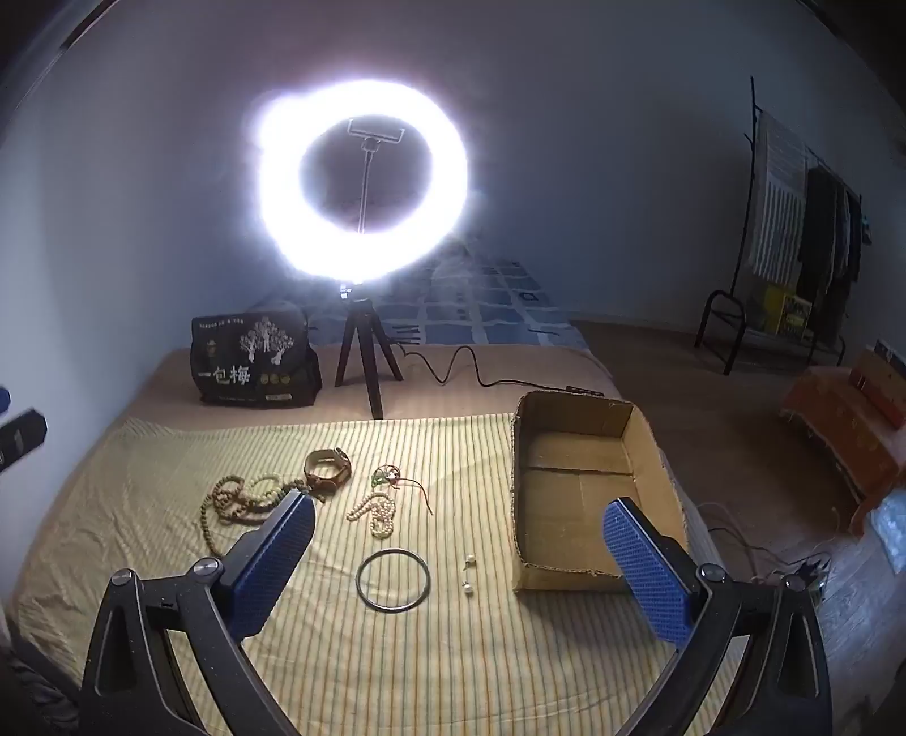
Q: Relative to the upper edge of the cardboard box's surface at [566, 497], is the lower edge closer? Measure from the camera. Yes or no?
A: yes
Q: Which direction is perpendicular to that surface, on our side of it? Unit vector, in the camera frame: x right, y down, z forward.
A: x=0.03, y=-0.86, z=-0.51
